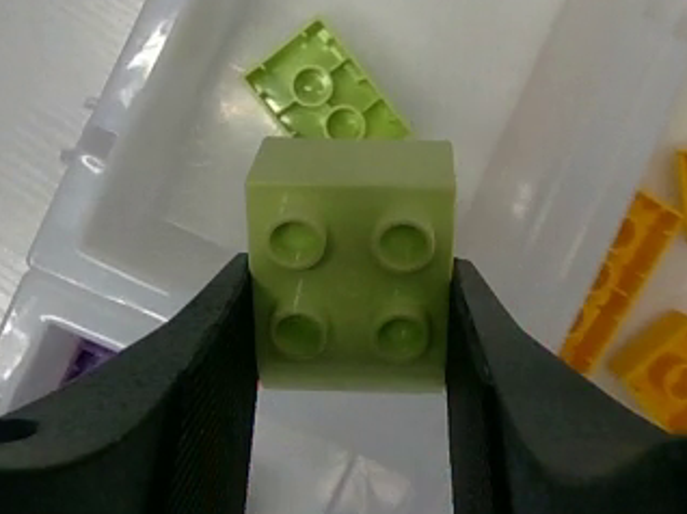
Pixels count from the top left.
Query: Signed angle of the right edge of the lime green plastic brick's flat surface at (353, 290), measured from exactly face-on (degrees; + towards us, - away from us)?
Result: 1
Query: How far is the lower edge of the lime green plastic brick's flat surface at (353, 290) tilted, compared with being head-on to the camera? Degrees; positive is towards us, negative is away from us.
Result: -25
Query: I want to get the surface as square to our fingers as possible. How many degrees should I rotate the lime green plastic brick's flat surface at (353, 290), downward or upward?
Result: turn it down by 33 degrees
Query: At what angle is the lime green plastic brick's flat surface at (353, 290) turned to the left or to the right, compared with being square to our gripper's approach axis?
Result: right by 2 degrees
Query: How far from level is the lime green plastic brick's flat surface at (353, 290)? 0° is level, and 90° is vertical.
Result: 14 degrees
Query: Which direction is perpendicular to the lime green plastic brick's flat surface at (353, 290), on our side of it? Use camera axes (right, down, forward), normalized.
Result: [-0.03, 0.39, -0.92]
